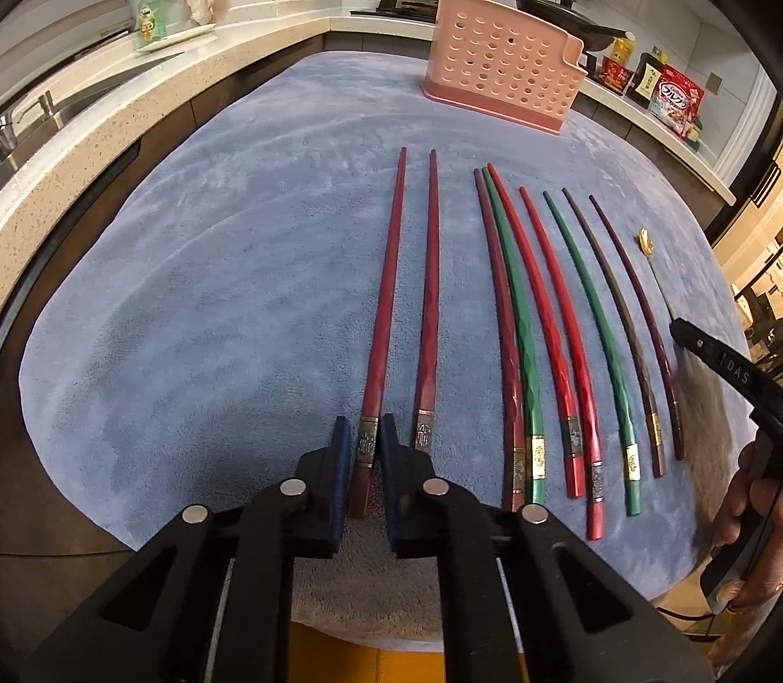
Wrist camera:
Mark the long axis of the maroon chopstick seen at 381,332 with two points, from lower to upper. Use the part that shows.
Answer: 355,517 and 404,147
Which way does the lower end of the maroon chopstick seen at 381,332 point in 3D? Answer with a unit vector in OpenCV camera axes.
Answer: x=-0.10, y=0.89, z=-0.45
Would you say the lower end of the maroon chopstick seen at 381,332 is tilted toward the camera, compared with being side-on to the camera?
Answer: yes
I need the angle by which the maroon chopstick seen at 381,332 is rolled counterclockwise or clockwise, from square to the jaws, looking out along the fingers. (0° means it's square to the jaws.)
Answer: clockwise by 11°
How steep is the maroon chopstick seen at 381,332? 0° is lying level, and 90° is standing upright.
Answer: 0°
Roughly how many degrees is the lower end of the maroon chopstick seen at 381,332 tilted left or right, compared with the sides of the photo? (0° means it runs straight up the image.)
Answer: left by 7°
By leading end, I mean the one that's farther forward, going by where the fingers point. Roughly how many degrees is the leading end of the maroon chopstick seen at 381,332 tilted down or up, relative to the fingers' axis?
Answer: up by 48°
